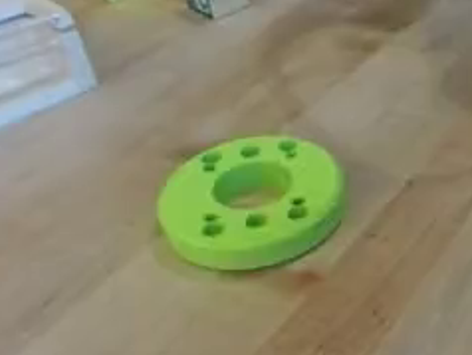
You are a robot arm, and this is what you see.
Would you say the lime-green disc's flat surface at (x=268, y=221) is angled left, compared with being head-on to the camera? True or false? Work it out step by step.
Normal (right, down, forward): (-0.20, -0.76, -0.62)
Result: True
